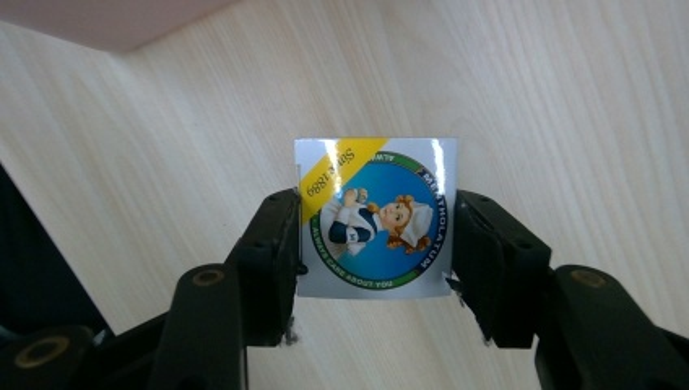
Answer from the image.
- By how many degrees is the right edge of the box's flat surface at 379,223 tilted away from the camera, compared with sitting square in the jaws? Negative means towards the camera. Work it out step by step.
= Normal (right, down, forward): x=-0.05, y=0.08, z=-1.00
Line between the fingertips: x=1.00, y=0.01, z=0.01
Result: -3
